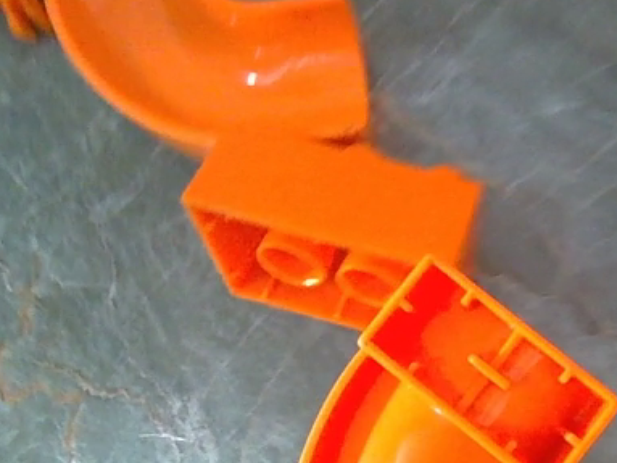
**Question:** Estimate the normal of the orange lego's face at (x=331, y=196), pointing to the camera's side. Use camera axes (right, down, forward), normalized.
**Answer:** [-0.17, -0.57, -0.81]

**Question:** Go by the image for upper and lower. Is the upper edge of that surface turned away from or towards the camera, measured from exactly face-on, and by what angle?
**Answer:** Away by 38°.

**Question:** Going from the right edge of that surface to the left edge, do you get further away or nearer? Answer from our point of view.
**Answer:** Further away.

